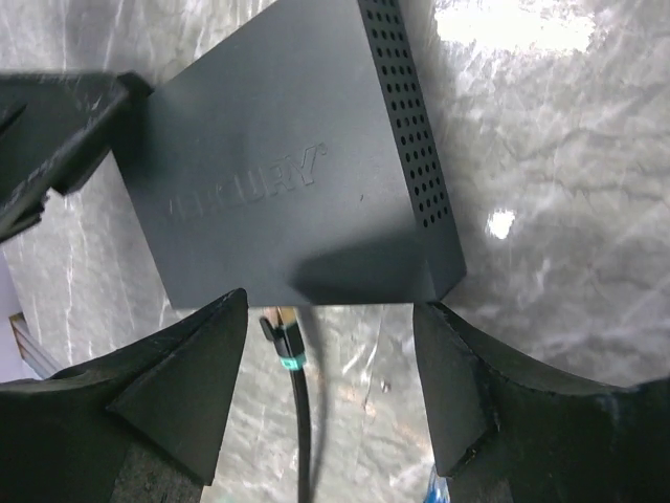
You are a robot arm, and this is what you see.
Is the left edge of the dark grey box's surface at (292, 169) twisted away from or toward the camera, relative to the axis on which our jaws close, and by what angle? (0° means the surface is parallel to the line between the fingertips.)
35° away
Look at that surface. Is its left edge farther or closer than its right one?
farther
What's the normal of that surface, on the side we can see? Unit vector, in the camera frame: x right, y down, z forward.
x=-0.60, y=0.32, z=-0.74
